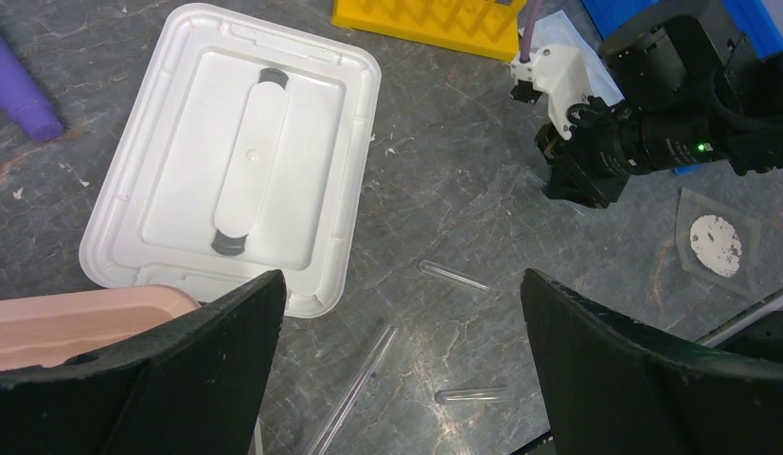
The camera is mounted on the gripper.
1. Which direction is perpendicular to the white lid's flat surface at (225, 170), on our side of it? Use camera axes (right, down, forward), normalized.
(0.23, -0.27, -0.94)
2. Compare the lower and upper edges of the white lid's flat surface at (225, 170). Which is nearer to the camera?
lower
